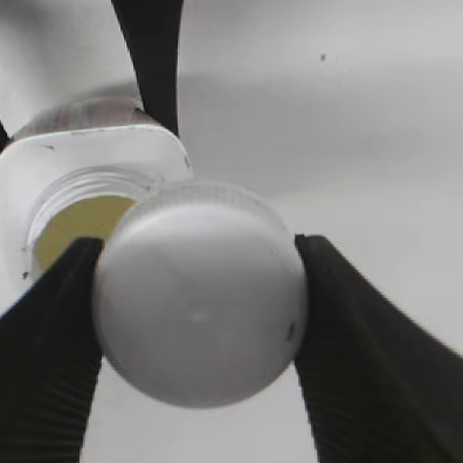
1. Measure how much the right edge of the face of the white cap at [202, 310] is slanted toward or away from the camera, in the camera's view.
away from the camera by 2 deg
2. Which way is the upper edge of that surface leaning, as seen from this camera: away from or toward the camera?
toward the camera
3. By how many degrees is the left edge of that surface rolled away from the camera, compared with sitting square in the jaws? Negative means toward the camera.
0
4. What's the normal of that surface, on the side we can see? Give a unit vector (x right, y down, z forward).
(0.07, 0.31, -0.95)
